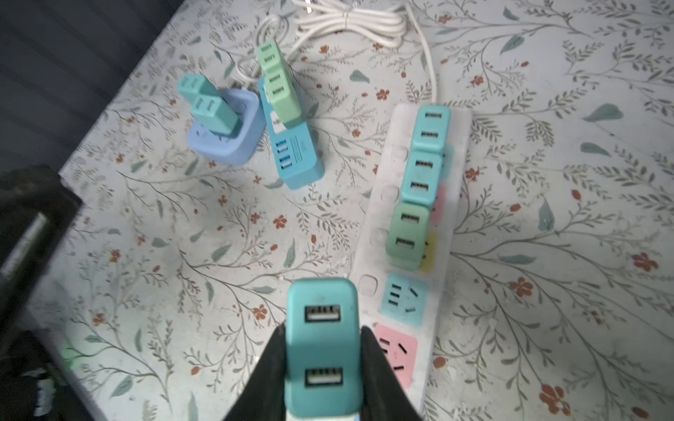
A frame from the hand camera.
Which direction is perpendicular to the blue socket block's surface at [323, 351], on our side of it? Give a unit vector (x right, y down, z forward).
[0.08, -0.22, -0.97]
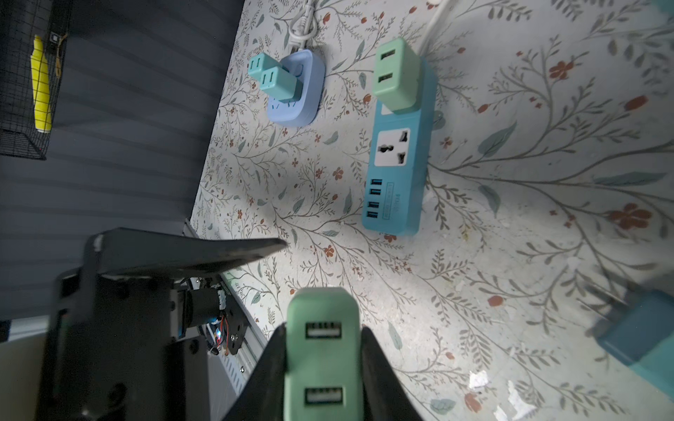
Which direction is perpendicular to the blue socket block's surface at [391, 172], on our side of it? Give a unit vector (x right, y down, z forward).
[-0.64, -0.10, -0.76]
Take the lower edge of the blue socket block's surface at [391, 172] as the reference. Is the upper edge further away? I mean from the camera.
yes
